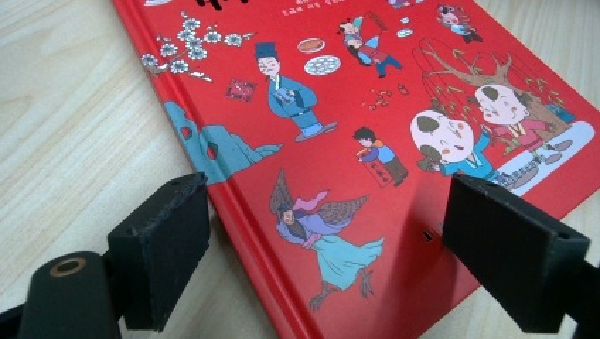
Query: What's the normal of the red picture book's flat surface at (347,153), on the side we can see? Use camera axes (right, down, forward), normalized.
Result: [0.12, -0.44, -0.89]
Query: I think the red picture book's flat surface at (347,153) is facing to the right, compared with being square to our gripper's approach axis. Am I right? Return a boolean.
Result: True
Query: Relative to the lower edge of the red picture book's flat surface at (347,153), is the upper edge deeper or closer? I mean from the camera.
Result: Deeper.
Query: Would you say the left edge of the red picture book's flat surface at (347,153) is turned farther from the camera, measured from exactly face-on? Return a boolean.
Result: False
